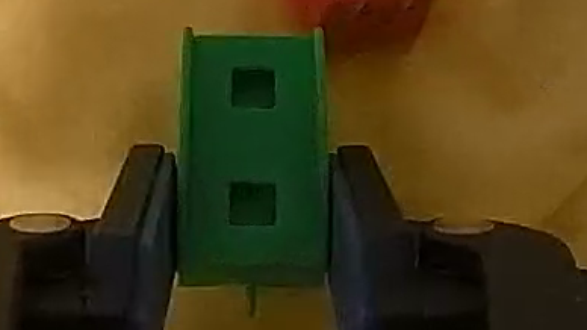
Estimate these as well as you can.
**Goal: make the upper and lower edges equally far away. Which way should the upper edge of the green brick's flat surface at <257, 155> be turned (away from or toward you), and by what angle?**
turn it 23 deg toward me

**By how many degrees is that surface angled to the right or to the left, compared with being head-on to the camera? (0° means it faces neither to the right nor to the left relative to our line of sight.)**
2 deg left

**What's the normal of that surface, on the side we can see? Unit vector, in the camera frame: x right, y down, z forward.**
x=0.00, y=-0.38, z=-0.93

